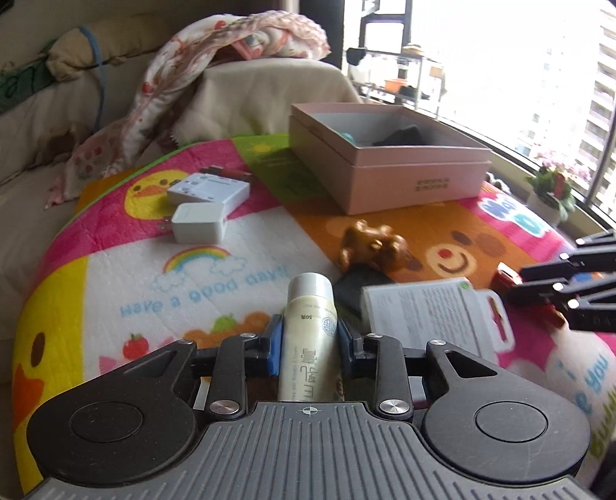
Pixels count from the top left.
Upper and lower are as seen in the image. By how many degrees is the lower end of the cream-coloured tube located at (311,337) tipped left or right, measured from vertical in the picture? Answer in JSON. {"direction": "left", "degrees": 1}
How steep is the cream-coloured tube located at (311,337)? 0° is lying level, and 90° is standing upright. 0 deg
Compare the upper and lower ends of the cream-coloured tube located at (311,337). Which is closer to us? lower
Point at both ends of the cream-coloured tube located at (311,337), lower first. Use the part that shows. (311,402) and (312,272)
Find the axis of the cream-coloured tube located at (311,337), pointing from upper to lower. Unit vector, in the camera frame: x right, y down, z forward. x=-0.02, y=0.63, z=-0.77
